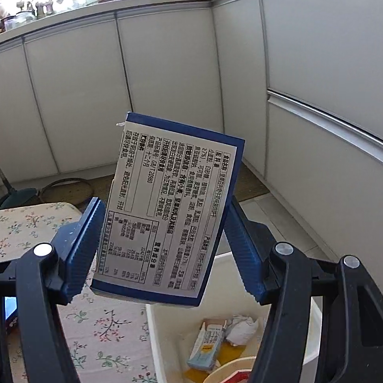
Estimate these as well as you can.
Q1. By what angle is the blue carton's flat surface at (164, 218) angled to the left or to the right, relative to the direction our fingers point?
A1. 0 deg

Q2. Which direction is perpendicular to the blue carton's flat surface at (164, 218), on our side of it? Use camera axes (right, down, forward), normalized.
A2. (0.12, 0.02, -0.99)

